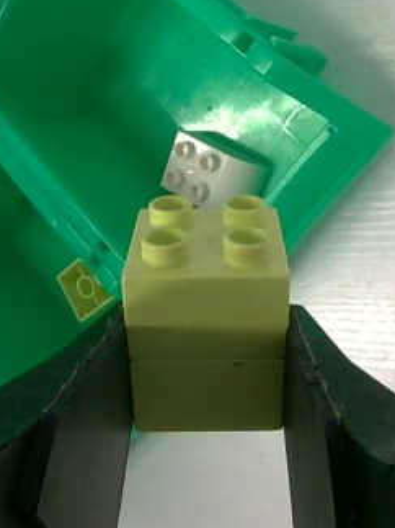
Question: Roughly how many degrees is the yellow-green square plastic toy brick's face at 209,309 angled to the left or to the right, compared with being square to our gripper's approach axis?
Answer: to the right by 2°

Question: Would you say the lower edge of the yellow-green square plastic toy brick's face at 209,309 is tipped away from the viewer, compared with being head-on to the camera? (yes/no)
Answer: yes

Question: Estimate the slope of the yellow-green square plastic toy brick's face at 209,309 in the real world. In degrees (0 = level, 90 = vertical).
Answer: 35°

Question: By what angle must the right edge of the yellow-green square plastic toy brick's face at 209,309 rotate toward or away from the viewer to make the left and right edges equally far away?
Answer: turn it away from the viewer by 1°

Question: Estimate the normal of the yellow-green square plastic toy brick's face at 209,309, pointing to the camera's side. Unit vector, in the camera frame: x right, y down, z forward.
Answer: (-0.03, 0.49, -0.87)

